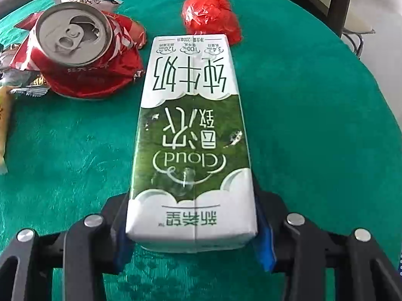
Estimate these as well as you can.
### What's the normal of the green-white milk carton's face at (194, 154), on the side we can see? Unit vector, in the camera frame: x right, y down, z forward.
(0.02, -0.50, -0.86)

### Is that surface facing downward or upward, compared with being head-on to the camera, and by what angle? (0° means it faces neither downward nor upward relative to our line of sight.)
29° upward

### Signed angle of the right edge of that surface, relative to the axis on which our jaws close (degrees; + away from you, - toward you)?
-1

